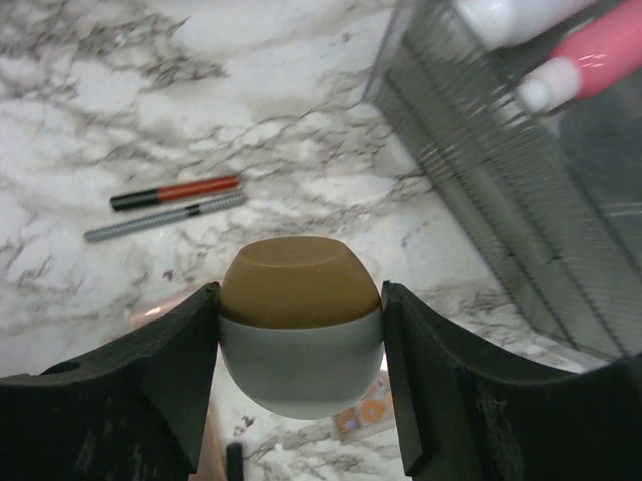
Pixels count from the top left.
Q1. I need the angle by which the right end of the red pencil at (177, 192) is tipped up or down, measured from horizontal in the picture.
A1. up by 11 degrees

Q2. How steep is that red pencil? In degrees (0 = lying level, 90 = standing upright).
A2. 1 degree

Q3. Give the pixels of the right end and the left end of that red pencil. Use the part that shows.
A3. (238, 180) and (111, 205)

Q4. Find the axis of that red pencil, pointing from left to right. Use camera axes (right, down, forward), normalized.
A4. [0.98, -0.19, 0.04]

